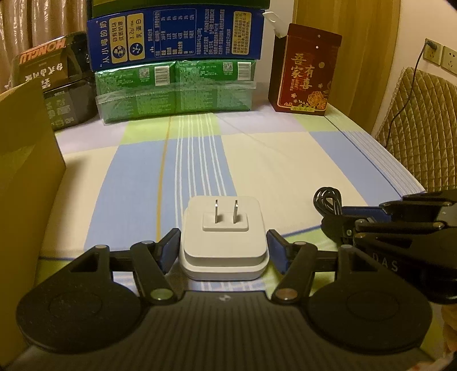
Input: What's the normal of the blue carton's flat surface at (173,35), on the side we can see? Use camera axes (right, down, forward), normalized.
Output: x=0.21, y=0.66, z=-0.72
